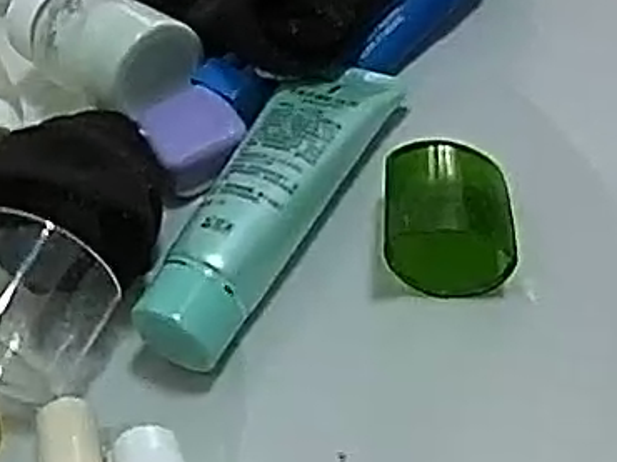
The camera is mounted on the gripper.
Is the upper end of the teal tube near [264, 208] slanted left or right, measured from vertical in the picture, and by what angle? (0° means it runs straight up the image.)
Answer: right by 36 degrees
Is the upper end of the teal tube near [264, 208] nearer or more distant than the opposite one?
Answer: more distant
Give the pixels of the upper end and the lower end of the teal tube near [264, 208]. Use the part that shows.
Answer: [370, 61] and [156, 355]
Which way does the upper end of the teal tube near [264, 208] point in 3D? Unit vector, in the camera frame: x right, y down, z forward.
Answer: (0.49, -0.68, 0.54)
